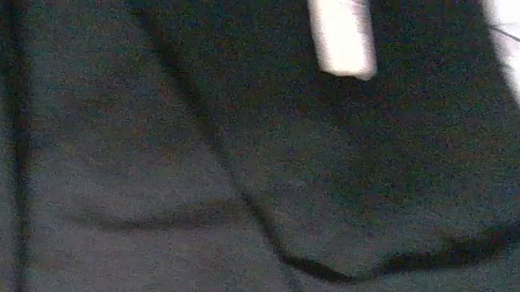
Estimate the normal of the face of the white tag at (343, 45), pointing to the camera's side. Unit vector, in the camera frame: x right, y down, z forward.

(-0.06, 0.01, -1.00)

